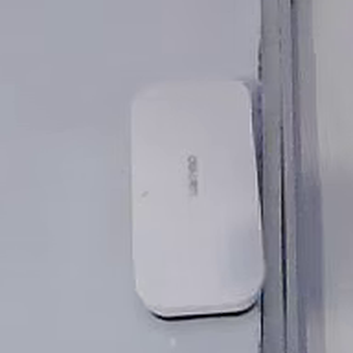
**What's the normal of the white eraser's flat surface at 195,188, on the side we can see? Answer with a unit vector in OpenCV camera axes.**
[-0.07, -0.57, -0.82]

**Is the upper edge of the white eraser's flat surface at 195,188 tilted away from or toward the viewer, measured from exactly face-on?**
away

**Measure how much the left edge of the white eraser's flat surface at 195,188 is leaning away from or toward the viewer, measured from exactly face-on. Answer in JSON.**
{"direction": "away", "degrees": 3}

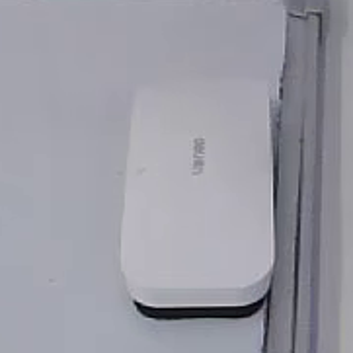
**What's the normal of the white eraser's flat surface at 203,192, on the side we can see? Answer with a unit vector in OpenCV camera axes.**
[-0.02, -0.76, -0.65]

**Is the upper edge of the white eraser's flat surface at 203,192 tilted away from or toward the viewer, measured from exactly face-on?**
away

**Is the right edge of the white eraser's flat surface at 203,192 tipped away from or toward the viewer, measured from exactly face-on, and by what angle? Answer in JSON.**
{"direction": "none", "degrees": 0}

